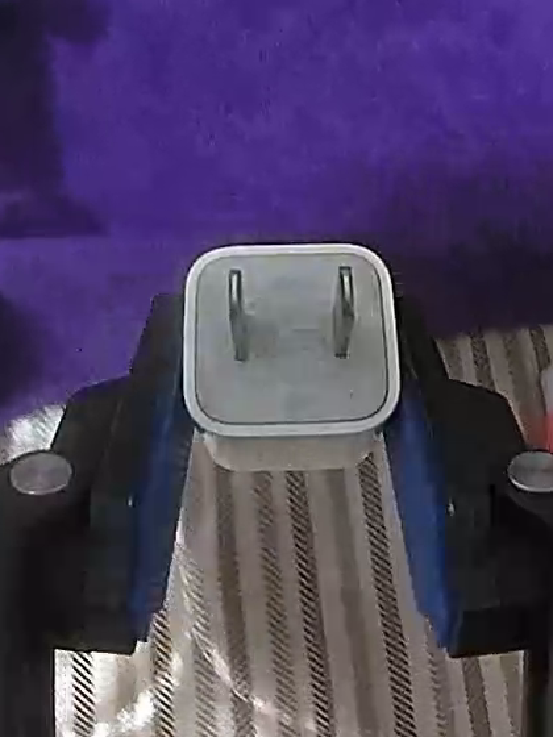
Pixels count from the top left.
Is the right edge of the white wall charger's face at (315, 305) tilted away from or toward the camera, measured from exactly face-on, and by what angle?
away by 4 degrees
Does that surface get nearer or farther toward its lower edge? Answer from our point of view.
nearer
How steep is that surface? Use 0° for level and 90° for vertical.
5 degrees
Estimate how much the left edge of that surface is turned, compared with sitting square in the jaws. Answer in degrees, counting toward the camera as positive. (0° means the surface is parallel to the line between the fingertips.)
1
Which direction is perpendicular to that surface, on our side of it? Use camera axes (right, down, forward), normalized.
x=0.02, y=-0.29, z=-0.96
